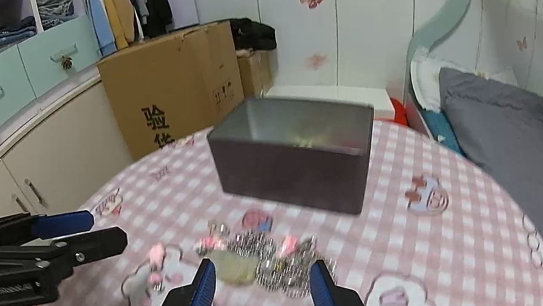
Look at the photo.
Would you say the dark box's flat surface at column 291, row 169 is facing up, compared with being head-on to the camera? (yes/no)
No.
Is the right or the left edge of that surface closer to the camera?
Right.
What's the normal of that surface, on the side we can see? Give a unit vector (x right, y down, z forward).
[-0.34, 0.55, -0.76]
